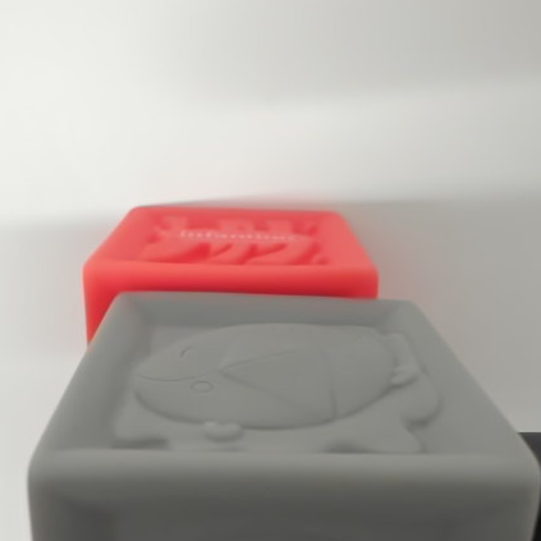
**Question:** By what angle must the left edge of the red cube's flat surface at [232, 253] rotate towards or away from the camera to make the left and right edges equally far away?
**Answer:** Turn it 4° away from the camera.

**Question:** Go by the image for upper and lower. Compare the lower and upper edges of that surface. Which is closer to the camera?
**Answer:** The lower edge.

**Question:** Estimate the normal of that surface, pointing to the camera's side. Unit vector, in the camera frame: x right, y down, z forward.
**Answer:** x=0.04, y=-0.94, z=-0.33

